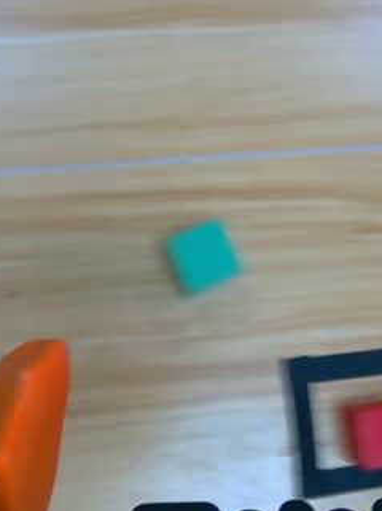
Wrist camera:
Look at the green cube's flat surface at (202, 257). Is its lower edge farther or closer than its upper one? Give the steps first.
Normal (right, down, forward): (0.02, -0.15, -0.99)
Result: closer

